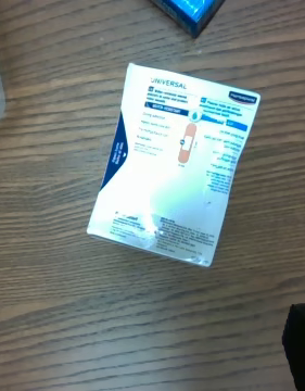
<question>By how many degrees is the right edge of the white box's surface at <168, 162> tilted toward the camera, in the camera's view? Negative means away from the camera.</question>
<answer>3</answer>
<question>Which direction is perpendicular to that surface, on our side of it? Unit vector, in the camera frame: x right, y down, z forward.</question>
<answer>x=-0.09, y=0.06, z=-0.99</answer>
